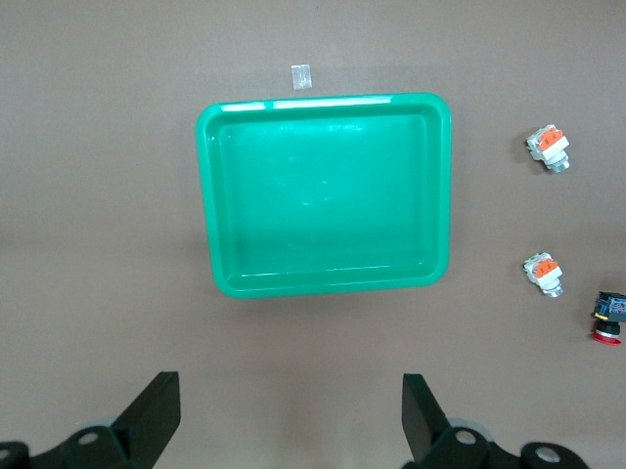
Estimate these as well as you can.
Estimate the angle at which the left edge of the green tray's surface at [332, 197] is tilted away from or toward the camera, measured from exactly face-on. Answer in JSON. {"direction": "toward", "degrees": 5}
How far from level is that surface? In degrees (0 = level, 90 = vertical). 0°
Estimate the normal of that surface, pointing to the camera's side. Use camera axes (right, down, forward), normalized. x=0.04, y=0.21, z=-0.98
